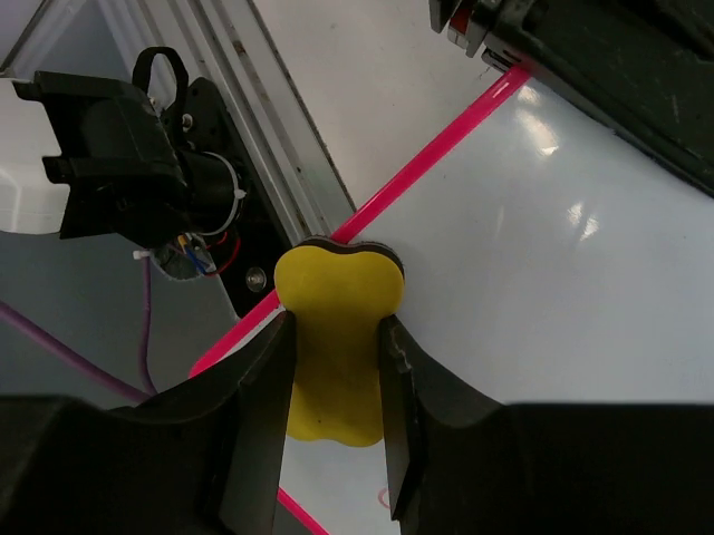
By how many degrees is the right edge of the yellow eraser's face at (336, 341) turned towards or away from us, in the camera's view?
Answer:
7 degrees towards
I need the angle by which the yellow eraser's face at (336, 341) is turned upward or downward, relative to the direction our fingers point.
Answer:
34 degrees up
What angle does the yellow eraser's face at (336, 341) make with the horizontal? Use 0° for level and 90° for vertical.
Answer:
27 degrees
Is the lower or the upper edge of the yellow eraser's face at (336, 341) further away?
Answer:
Lower
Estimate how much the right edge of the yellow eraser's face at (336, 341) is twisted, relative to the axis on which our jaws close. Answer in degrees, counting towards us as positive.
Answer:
4
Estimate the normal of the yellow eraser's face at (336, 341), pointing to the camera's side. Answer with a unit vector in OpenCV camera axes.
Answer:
(-0.07, 0.28, -0.96)
